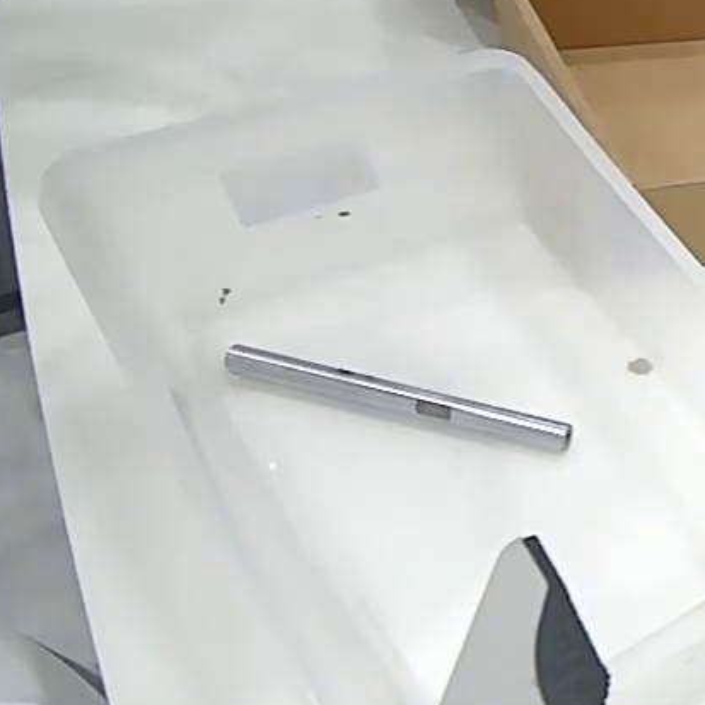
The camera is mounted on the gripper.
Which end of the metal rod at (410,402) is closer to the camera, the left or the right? The right end
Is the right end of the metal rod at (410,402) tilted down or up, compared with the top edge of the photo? Down
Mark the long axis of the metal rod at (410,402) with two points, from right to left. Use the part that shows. (570,438) and (223,359)
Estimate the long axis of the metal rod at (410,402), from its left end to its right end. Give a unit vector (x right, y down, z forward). x=0.87, y=0.23, z=-0.44
